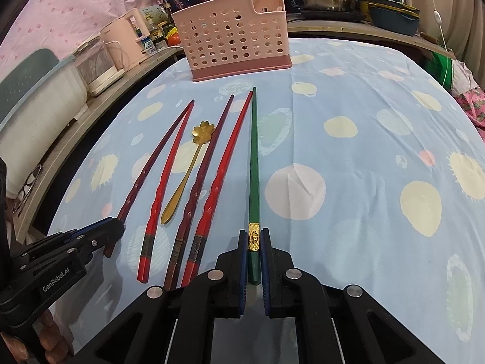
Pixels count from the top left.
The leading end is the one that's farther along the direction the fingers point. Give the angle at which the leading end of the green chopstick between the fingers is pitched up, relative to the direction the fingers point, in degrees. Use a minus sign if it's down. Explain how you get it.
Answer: Ends: upper (254, 87); lower (254, 285)
Axis, lower to upper (right, down, forward): [0.04, -0.78, 0.63]
Fingers: [0.06, -0.23, 0.97]
Result: 38
